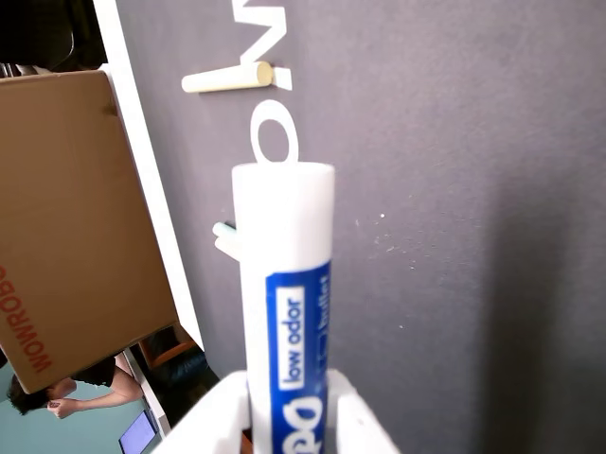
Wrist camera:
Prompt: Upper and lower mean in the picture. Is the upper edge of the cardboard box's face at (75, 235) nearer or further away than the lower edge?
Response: Nearer

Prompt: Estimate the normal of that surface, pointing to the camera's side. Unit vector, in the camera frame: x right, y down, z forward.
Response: [0.65, 0.24, -0.72]

